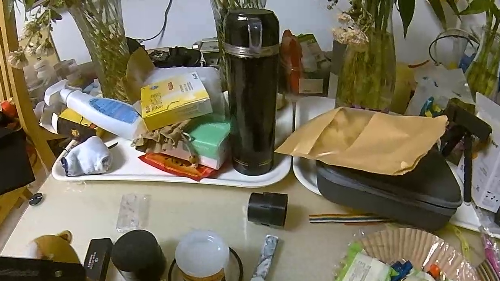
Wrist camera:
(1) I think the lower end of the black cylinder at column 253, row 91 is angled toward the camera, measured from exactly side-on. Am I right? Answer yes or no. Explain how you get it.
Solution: Ends: lower column 252, row 175; upper column 251, row 8
Axis, upper to lower (right, down, forward): x=-0.01, y=0.79, z=0.61
Result: no
